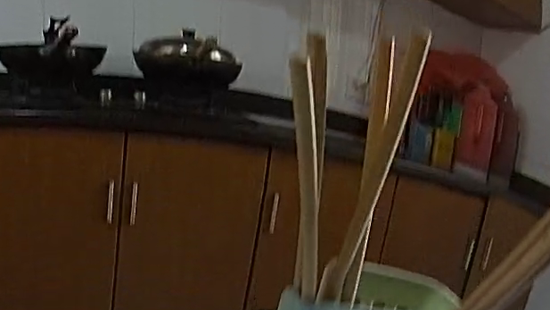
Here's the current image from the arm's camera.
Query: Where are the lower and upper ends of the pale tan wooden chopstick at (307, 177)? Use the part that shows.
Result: (307, 299) and (299, 55)
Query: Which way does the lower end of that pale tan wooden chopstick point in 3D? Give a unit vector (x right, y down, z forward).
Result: (0.04, 0.83, 0.55)
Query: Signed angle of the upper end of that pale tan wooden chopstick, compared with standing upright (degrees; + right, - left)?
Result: -11
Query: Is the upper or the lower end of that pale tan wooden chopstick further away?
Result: lower
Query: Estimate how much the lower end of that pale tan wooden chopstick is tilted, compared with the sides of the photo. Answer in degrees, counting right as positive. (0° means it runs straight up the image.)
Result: 2
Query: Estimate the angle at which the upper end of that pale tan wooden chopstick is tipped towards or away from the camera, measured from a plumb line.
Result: towards by 30 degrees
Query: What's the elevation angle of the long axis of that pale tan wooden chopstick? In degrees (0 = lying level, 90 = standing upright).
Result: 59 degrees
